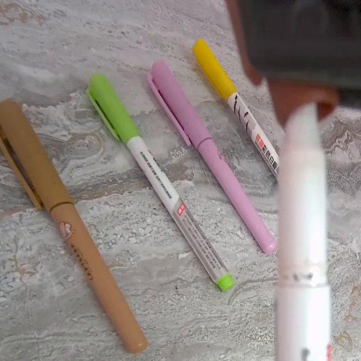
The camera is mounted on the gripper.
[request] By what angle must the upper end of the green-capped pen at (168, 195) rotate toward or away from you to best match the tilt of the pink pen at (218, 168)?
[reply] 0°
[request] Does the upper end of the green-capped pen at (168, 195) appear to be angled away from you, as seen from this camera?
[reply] Yes
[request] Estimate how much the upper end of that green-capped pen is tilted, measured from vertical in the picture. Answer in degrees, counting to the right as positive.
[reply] -33
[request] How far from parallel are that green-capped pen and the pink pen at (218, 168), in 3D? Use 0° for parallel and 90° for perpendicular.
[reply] 1°
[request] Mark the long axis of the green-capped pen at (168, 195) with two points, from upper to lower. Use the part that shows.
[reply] (90, 77) and (229, 288)
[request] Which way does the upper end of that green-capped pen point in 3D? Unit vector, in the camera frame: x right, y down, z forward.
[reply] x=-0.52, y=-0.77, z=0.38
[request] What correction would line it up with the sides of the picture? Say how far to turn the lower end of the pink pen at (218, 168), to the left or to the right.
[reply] Turn it to the left by 33°
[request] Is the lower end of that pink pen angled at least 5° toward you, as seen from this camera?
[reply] Yes
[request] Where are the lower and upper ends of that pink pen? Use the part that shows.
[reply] (273, 251) and (150, 65)
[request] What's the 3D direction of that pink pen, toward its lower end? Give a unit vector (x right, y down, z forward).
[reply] x=0.52, y=0.76, z=-0.38
